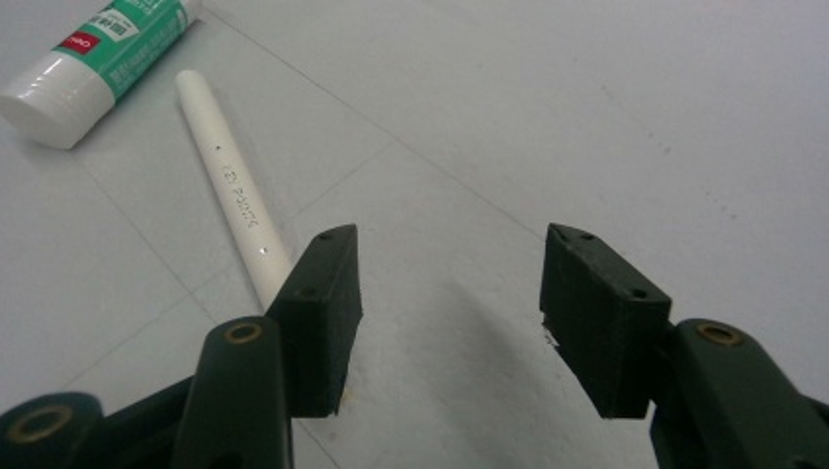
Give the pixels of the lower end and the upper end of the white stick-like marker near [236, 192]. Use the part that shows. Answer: [284, 300] and [183, 71]
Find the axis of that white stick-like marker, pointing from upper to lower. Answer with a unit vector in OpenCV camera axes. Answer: x=0.50, y=0.73, z=-0.47
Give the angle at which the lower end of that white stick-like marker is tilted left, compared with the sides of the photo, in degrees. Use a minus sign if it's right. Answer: -24
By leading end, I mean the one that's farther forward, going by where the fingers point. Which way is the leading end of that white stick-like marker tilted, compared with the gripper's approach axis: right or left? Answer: left
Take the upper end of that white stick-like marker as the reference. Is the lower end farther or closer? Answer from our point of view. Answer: closer
